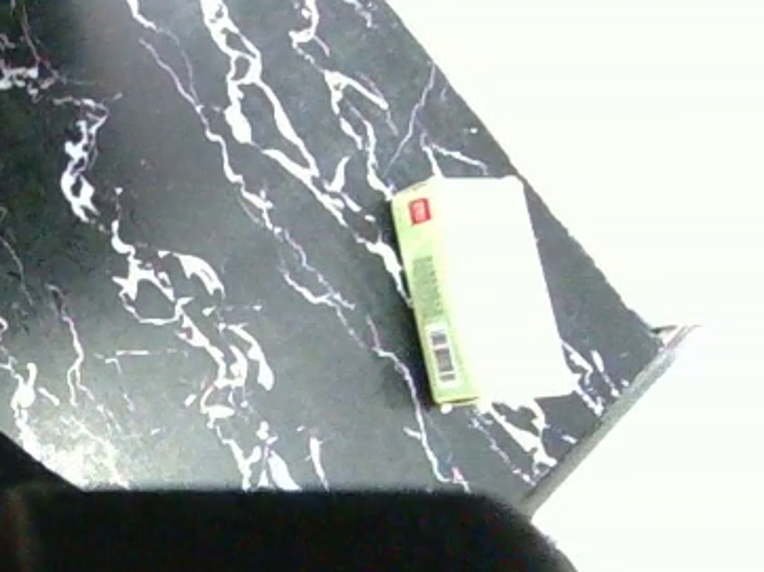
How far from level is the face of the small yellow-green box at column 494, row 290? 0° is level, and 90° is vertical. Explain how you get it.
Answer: Normal (right, down, forward): (0.62, -0.13, -0.78)
Up: (0.66, -0.19, -0.73)
Result: 5 degrees
